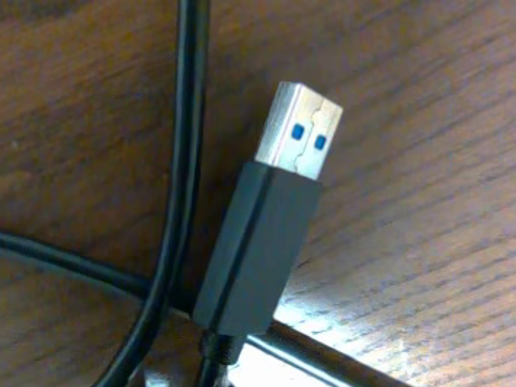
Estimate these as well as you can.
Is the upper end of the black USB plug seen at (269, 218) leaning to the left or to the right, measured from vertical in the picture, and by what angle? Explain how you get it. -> Ends: upper (320, 90); lower (222, 337)
Result: Right by 22°.
